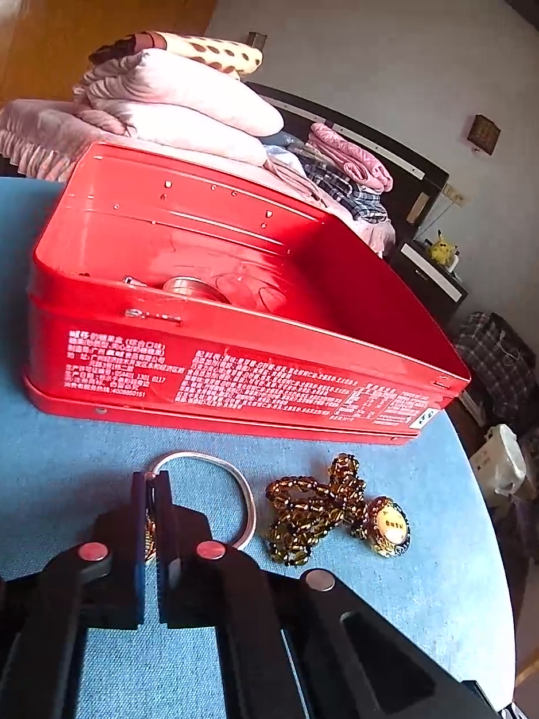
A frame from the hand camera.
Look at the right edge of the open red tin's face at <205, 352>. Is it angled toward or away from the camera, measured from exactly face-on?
away
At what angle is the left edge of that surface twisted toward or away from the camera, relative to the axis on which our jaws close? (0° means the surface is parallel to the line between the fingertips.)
toward by 2°
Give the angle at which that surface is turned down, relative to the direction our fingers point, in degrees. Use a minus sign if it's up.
34
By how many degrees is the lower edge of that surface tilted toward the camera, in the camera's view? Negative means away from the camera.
-44
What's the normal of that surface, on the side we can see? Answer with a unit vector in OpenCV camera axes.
(0.27, 0.70, -0.66)
